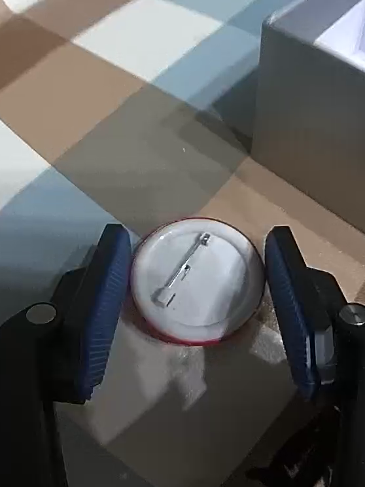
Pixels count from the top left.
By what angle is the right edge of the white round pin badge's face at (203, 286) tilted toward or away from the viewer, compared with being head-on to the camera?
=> Away by 4°.
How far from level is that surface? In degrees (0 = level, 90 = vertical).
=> 9°.
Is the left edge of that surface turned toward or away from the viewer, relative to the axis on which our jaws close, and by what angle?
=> Toward by 3°.
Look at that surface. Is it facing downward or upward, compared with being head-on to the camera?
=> Up.
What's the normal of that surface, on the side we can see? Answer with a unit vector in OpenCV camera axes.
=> x=0.02, y=-0.31, z=-0.95
